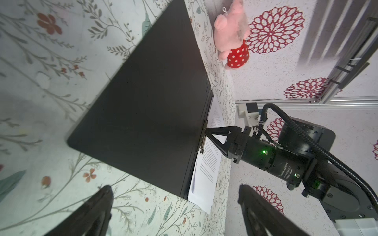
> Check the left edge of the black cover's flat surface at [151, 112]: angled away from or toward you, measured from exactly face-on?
Toward.
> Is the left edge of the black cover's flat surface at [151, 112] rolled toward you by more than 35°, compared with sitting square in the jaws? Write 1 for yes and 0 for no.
1
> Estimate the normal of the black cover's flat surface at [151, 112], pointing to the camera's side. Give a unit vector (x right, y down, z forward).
x=0.88, y=0.02, z=-0.47
